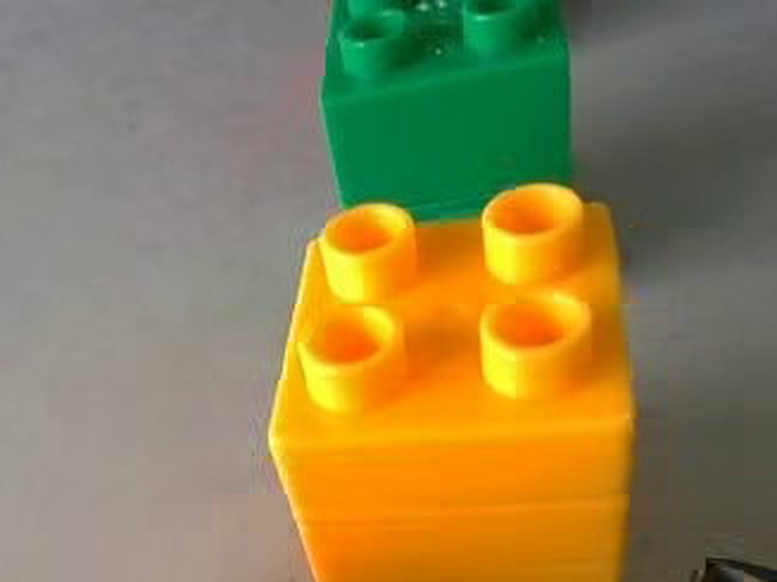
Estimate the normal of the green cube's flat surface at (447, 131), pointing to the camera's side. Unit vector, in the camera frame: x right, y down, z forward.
[-0.02, 0.52, -0.85]
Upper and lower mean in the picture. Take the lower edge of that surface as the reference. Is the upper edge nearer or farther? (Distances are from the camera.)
nearer
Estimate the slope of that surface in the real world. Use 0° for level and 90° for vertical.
82 deg
